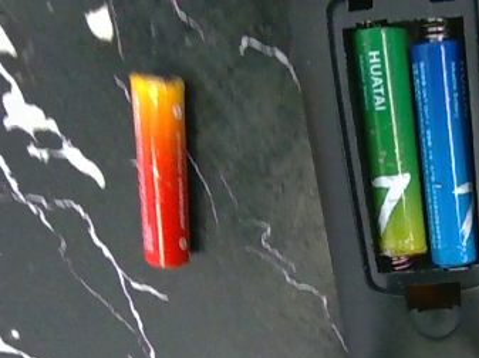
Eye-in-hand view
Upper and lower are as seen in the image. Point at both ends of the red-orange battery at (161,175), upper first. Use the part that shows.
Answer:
(152,74) and (169,267)
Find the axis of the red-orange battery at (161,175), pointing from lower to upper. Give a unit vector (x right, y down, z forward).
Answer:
[0.02, -0.97, -0.24]
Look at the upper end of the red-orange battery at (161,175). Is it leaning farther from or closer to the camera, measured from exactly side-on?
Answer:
Closer to the camera.
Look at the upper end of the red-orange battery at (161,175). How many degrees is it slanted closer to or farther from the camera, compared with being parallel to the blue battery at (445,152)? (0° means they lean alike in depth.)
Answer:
Closer to the camera by 12°.
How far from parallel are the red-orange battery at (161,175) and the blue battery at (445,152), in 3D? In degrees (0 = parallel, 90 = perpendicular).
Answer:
16°.
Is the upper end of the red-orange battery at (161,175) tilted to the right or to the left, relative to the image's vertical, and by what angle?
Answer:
To the left by 5°.
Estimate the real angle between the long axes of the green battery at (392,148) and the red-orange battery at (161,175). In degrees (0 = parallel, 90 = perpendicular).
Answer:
13°.
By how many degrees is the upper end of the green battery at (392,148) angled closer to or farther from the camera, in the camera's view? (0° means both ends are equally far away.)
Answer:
Closer to the camera by 3°.
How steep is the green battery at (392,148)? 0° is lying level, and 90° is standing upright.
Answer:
4°.
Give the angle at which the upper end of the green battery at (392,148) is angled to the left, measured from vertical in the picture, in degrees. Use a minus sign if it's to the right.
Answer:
5
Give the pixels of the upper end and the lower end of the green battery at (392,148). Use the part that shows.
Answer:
(382,25) and (401,257)
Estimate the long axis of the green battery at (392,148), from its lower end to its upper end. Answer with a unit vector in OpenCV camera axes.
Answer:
[-0.13, -0.99, -0.08]
